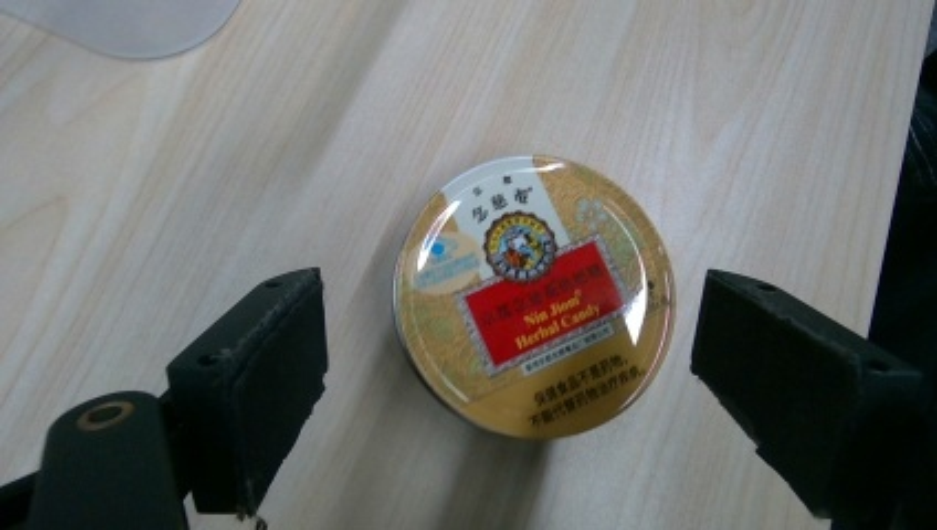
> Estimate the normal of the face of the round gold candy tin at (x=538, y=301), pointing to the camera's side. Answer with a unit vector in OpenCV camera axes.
[0.11, -0.19, -0.98]
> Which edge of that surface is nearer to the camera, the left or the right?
Left.
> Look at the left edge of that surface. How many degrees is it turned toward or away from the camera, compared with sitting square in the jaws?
Toward by 6 degrees.
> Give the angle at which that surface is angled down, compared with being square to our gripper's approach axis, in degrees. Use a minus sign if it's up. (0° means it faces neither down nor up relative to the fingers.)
-29
